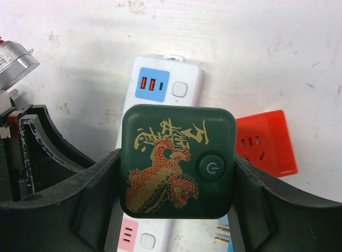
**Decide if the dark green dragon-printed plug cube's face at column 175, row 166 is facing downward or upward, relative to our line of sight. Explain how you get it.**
Normal (right, down, forward): (0.01, 0.08, -1.00)
Result: Downward

